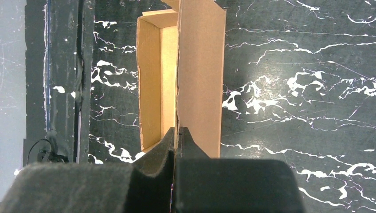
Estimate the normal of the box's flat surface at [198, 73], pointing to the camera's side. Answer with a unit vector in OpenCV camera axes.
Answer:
[0.87, 0.08, -0.49]
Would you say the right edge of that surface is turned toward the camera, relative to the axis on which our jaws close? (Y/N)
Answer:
N
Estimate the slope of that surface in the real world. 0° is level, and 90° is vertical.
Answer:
77°
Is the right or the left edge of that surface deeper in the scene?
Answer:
the right edge
